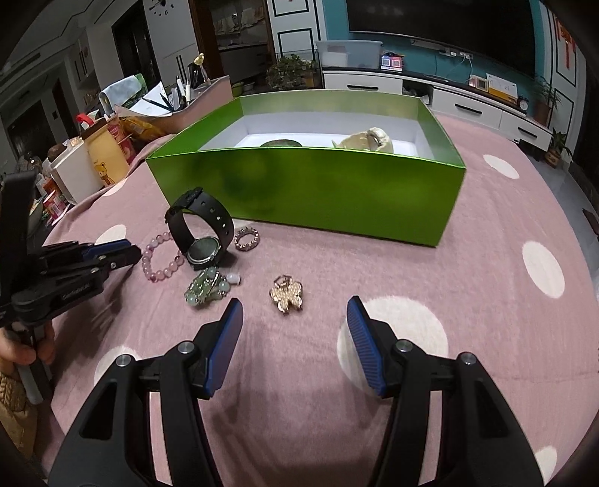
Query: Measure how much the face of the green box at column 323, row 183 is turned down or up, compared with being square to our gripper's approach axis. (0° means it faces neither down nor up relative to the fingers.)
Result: Down by 37°
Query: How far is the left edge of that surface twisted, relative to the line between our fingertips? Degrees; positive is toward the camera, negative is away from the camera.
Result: -17
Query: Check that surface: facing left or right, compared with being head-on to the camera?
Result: Left
